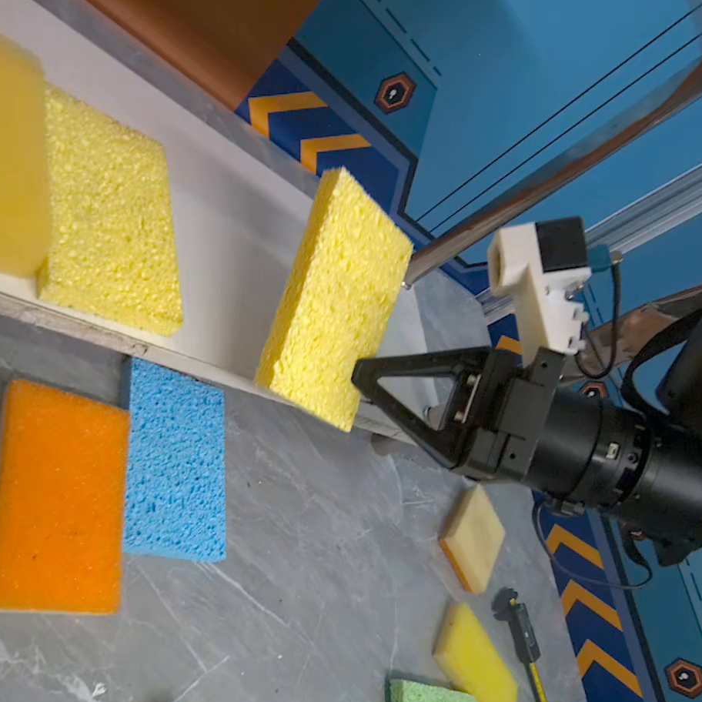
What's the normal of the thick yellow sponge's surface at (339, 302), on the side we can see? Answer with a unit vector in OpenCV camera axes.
(0.73, 0.08, -0.68)
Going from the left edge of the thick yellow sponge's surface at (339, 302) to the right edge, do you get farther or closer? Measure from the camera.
Farther
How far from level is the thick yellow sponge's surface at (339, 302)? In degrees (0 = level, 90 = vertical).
31°
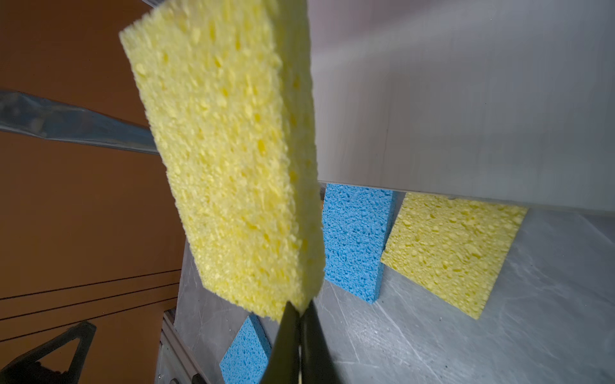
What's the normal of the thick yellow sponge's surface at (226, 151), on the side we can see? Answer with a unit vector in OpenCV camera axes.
(-0.50, 0.38, -0.77)
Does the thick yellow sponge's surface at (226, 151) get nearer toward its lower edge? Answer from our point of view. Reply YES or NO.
NO
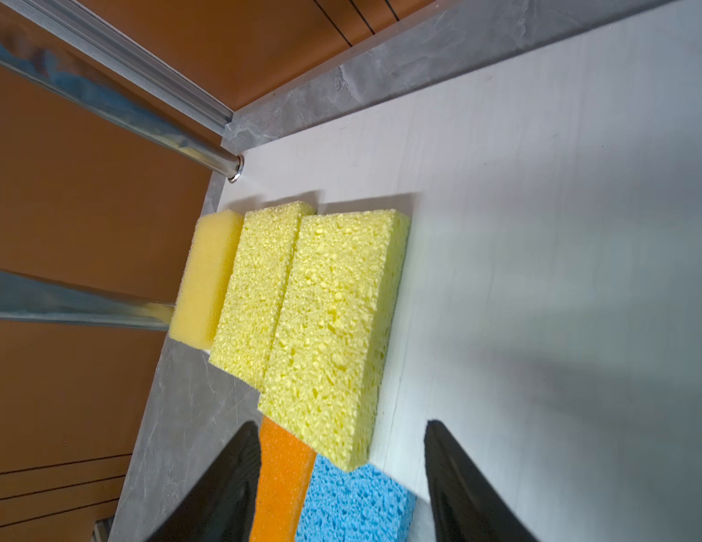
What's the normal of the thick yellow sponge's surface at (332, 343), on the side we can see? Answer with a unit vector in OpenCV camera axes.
(-0.66, -0.23, -0.71)
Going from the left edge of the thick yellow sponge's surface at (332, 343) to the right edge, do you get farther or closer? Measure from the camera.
Closer
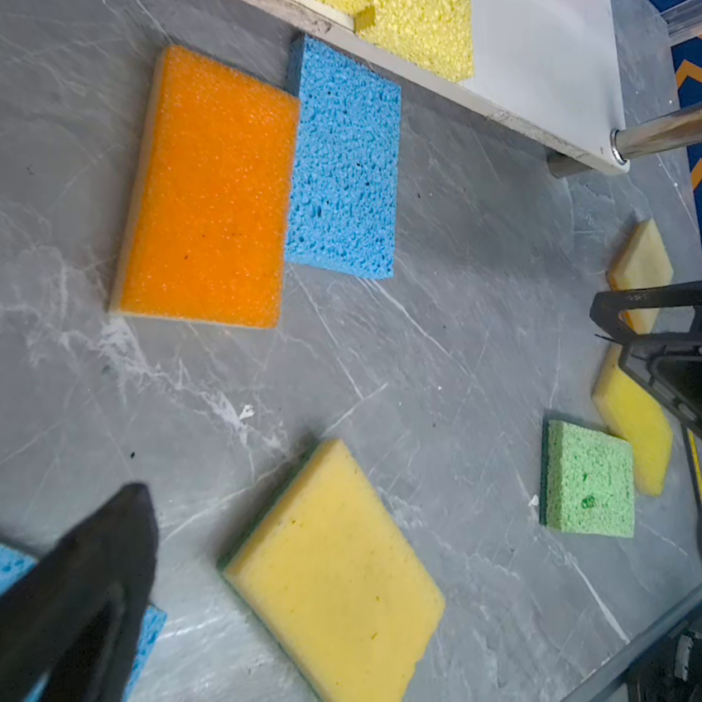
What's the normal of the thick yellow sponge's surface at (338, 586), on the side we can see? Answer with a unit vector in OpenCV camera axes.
(0.62, -0.02, -0.78)
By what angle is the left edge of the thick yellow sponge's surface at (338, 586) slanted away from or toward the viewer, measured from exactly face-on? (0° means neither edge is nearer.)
39° toward
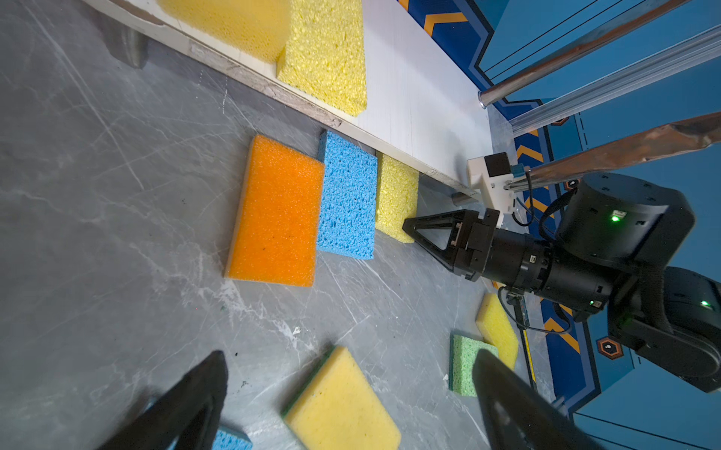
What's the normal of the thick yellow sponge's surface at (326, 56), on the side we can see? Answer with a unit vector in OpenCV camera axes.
(0.66, -0.17, -0.73)
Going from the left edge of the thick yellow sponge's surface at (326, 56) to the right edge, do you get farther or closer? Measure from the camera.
Farther
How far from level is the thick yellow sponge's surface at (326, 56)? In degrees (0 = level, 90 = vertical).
0°
